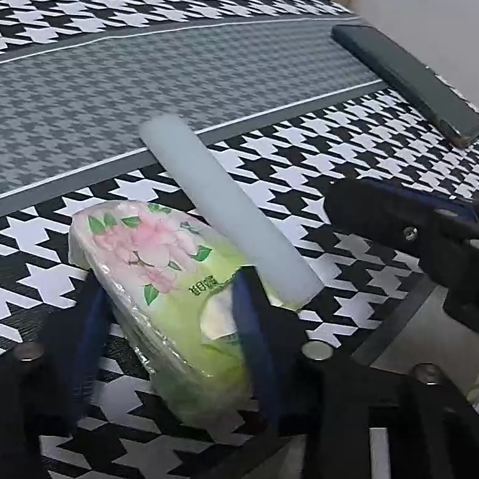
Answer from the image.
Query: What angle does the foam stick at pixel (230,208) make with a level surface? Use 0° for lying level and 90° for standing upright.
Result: 1°
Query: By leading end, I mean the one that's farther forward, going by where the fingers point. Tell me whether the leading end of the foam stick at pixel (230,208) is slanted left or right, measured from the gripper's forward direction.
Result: left
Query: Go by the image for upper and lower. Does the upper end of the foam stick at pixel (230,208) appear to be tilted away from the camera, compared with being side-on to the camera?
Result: yes
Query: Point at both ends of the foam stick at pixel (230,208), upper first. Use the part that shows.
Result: (148,116) and (310,300)
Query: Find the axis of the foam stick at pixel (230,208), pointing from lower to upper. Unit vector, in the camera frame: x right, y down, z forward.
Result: [-0.62, -0.73, 0.30]
